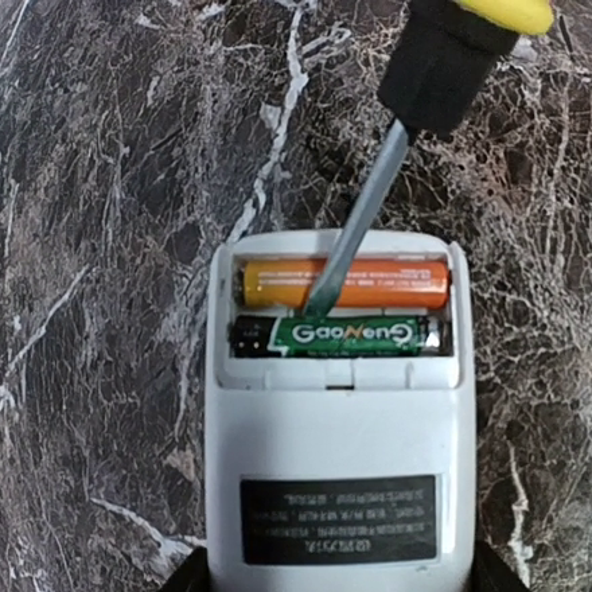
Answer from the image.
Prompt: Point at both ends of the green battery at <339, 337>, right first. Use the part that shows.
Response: <447, 333> and <230, 341>

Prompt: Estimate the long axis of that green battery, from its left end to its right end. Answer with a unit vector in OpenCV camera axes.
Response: x=0.99, y=-0.04, z=-0.11

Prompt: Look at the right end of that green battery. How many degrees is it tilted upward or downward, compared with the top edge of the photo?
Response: upward by 2 deg

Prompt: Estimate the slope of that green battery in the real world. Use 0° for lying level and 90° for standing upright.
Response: 16 deg

